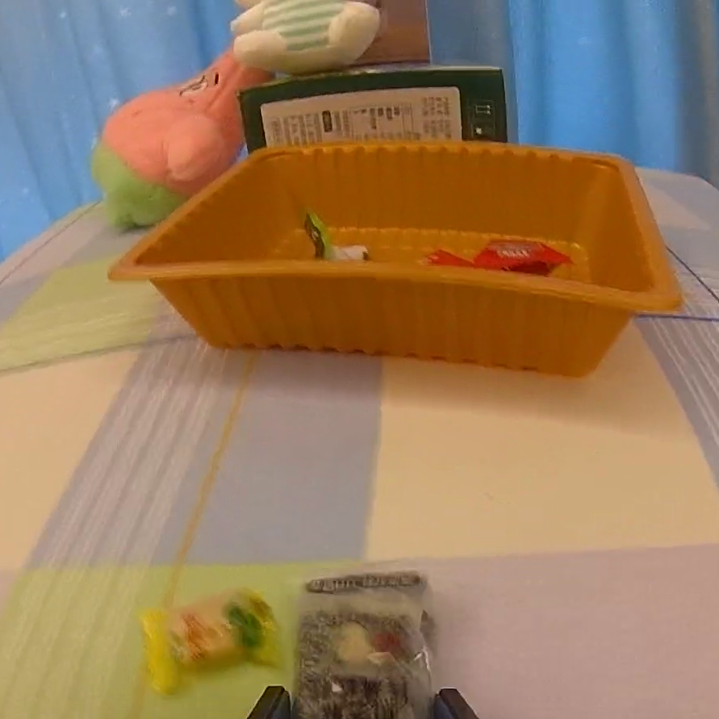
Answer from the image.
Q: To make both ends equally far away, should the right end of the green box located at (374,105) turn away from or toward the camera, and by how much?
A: turn it away from the camera by 1 degree
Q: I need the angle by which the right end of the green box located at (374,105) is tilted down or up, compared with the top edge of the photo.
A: up by 3 degrees
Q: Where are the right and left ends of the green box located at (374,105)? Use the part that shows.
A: (508,104) and (242,120)
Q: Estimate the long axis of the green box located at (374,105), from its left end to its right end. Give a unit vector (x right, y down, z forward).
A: x=1.00, y=-0.06, z=-0.07
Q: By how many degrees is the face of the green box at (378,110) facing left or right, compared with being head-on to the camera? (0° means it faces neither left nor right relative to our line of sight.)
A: 0 degrees
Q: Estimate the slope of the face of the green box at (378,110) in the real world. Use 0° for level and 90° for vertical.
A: 85 degrees
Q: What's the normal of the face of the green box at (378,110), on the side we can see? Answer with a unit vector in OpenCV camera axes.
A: x=-0.03, y=0.47, z=-0.88
